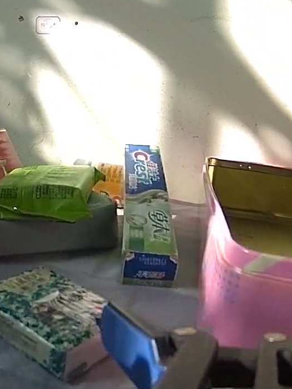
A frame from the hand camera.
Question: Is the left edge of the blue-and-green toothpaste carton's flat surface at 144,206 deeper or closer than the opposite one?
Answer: Closer.

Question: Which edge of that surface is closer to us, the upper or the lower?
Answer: Lower.

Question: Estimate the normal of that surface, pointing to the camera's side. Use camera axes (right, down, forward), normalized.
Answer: x=0.11, y=-0.88, z=-0.47

